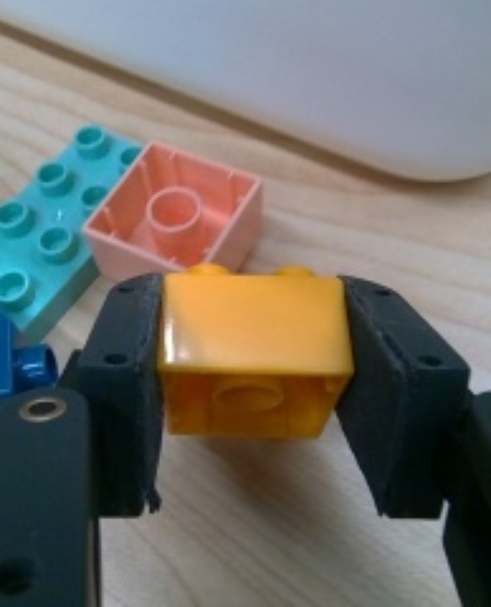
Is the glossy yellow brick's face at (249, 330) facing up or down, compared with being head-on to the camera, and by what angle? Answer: 31 degrees up.
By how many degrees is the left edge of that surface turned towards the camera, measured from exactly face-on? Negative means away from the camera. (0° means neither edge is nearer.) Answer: 8
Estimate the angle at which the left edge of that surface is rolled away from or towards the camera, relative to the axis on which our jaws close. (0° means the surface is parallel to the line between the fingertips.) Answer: 3 degrees towards.
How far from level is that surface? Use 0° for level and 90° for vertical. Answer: 9 degrees.
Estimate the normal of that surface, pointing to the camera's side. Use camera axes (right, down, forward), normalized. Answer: (0.12, -0.55, -0.83)
